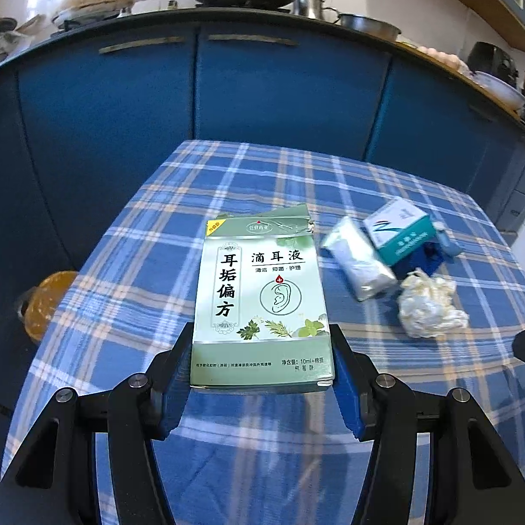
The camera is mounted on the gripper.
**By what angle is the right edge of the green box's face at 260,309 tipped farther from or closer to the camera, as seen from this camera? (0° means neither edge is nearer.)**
closer to the camera by 4°

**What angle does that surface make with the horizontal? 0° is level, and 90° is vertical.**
12°

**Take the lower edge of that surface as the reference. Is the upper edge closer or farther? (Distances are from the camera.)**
farther

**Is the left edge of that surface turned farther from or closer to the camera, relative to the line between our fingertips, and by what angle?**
farther from the camera by 4°

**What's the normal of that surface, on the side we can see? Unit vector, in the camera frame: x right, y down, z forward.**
(-0.06, -0.59, -0.81)

